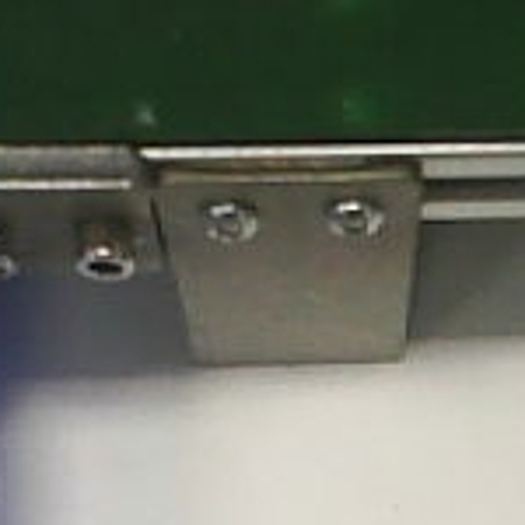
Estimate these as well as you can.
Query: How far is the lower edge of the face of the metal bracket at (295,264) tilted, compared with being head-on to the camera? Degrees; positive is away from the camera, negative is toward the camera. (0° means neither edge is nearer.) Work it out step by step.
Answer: Normal (right, down, forward): (0.03, 0.92, -0.39)
Result: 67
